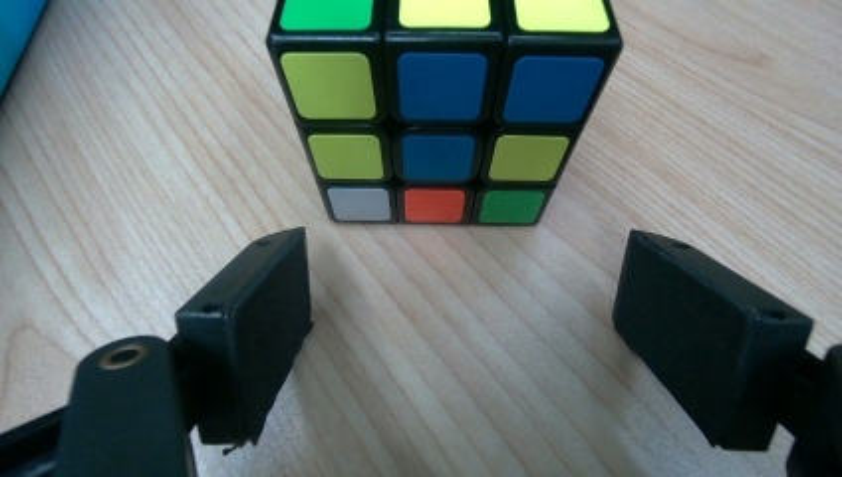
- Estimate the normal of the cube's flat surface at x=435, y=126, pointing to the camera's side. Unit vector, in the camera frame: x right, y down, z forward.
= (-0.01, 0.88, -0.48)
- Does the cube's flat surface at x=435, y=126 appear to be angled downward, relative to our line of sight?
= yes
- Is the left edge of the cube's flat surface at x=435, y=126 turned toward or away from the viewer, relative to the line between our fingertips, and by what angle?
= 0°
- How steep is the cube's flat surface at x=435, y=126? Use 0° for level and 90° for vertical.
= 89°
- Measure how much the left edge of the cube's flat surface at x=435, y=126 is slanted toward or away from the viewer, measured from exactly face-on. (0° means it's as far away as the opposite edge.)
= toward the viewer by 1°
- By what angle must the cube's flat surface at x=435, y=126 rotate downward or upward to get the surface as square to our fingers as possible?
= turn it upward by 44°
